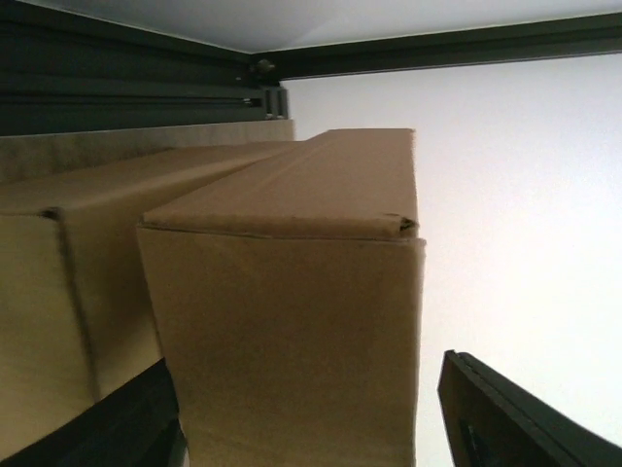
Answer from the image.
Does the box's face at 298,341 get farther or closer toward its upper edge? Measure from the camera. Closer.
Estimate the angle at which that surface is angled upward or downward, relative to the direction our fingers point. Upward by 4 degrees.
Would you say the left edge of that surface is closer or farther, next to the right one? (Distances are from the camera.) Farther.
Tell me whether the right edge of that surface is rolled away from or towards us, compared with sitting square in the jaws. Towards us.
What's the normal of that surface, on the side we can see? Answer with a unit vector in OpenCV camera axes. (-0.19, 0.34, -0.92)
